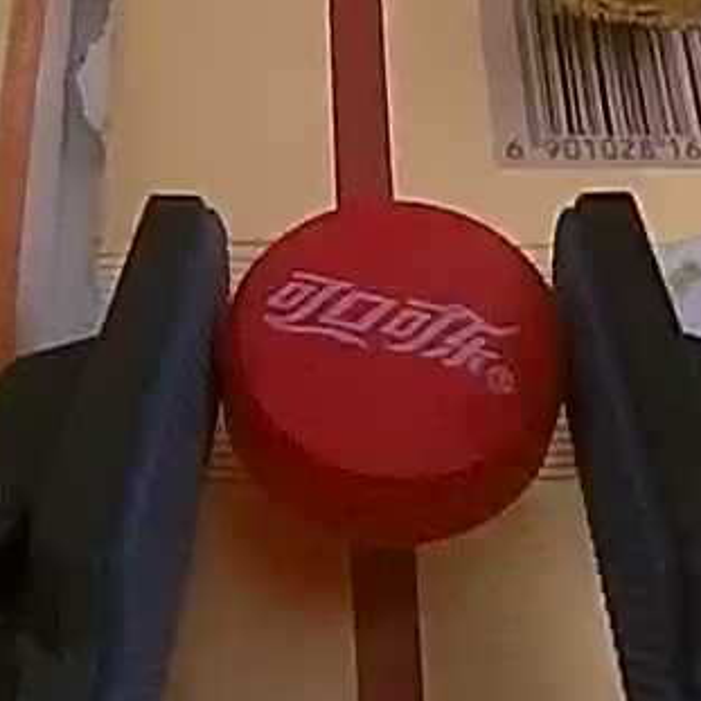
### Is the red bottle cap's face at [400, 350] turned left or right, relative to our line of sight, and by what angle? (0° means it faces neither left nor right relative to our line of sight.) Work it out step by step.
Normal (right, down, forward): [0.06, -0.48, -0.87]
Result: Right by 6 degrees.

